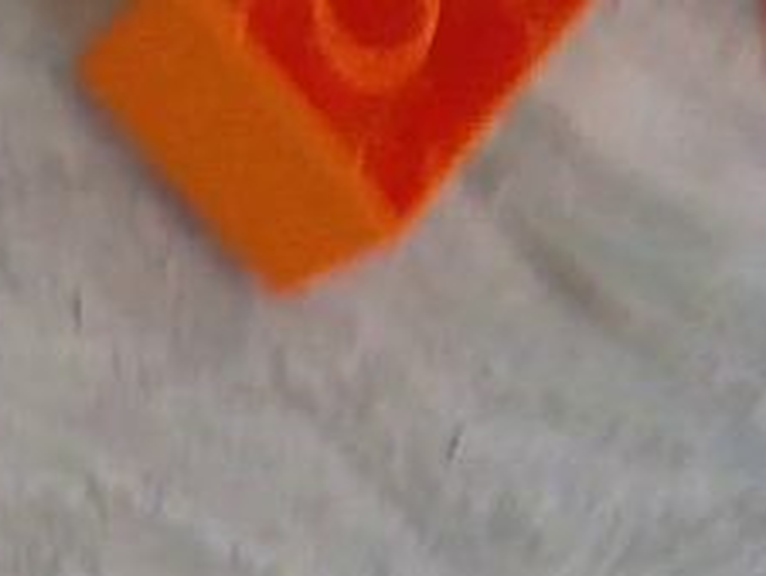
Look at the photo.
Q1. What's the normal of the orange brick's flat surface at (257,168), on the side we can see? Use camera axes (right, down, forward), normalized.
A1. (-0.50, 0.61, -0.61)

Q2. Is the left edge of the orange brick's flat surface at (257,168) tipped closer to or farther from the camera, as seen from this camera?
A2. farther from the camera

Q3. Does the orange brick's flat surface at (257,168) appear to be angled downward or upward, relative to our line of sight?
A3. downward

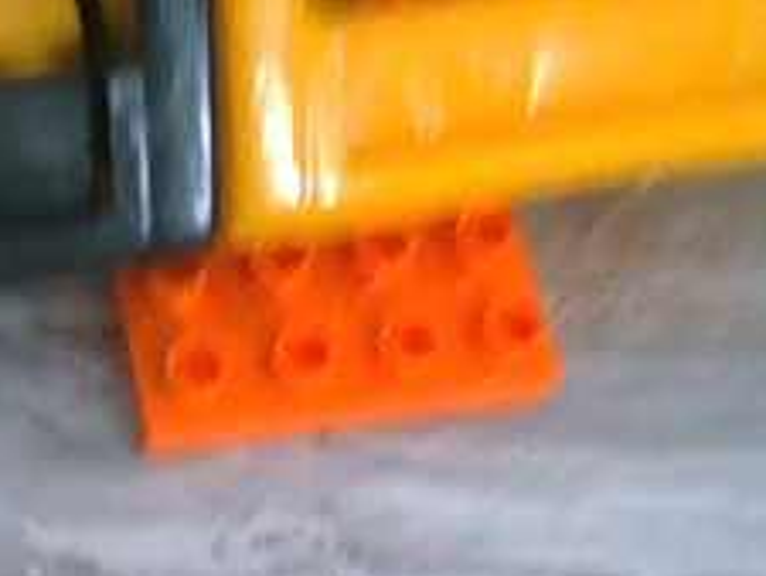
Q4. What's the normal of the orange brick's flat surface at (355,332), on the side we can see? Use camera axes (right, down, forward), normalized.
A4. (0.28, -0.45, -0.85)

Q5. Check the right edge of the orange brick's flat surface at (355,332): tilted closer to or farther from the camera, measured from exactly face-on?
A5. farther from the camera

